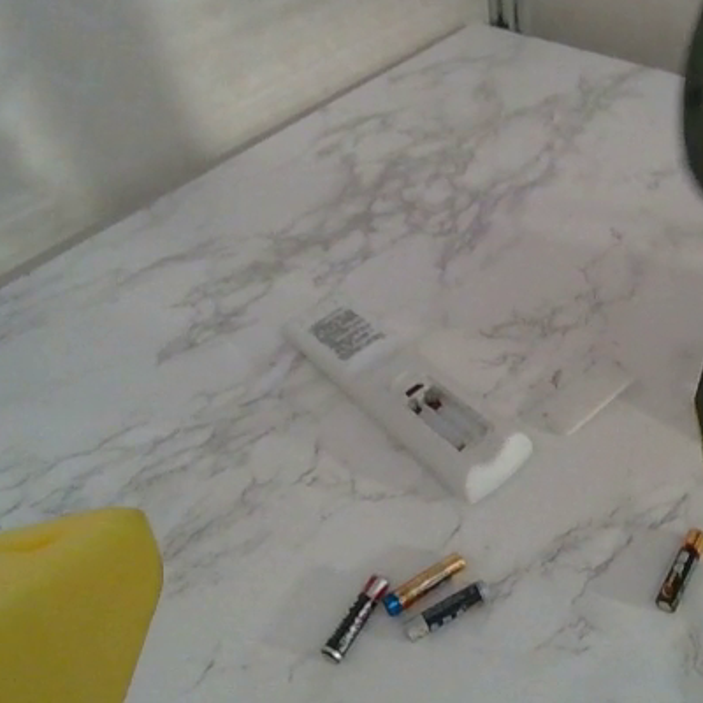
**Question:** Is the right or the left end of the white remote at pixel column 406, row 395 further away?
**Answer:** The left end.

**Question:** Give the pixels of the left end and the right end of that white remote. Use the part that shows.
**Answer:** column 303, row 304 and column 508, row 484

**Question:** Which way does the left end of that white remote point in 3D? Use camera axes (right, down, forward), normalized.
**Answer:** [-0.55, -0.49, 0.68]

